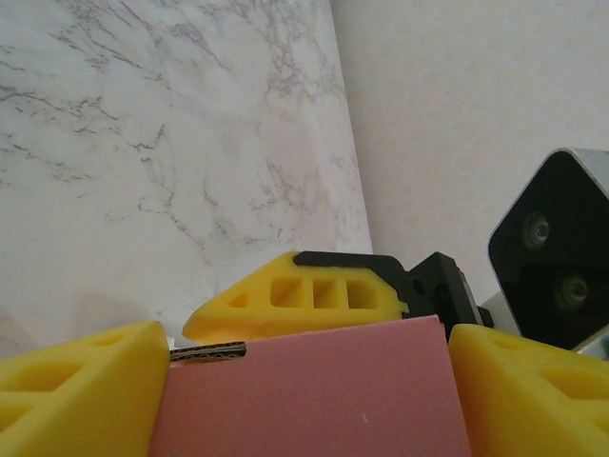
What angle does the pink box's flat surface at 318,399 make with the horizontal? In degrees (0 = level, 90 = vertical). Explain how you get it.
Normal (right, down, forward): x=-0.15, y=-0.49, z=-0.86
Up: x=0.93, y=-0.13, z=-0.34
Result: 78°.
